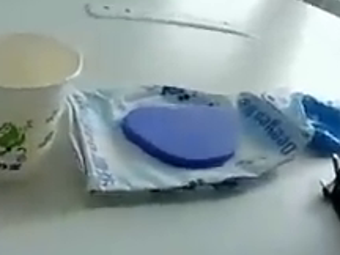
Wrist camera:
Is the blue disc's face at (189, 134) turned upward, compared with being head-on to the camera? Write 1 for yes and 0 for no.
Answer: 1
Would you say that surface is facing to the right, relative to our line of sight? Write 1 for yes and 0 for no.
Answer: 1
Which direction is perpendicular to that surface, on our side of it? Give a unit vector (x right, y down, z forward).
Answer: x=0.29, y=-0.76, z=-0.58
